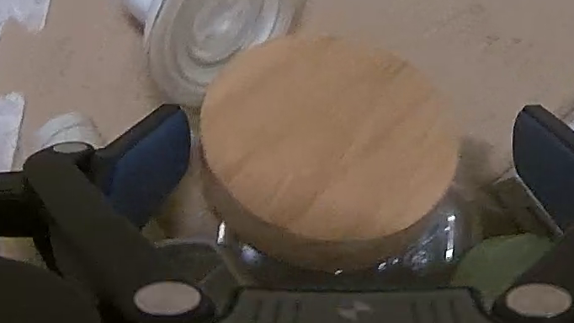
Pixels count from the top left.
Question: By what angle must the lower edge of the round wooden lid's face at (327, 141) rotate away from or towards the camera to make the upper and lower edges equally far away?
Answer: Turn it away from the camera by 18 deg.

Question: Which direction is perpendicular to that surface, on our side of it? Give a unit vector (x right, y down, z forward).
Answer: x=-0.02, y=-0.27, z=-0.96

